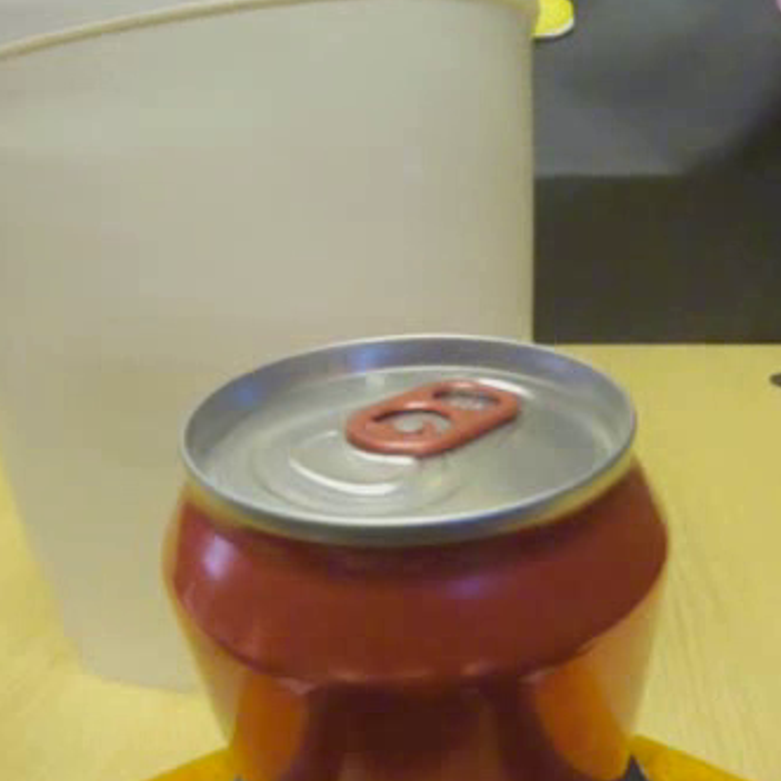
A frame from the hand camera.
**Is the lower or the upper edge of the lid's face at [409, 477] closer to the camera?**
Lower

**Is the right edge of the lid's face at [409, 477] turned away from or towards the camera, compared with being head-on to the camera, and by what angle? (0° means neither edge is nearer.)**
Towards by 7 degrees

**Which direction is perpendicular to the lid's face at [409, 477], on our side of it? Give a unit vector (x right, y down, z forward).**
(-0.08, -0.86, -0.50)

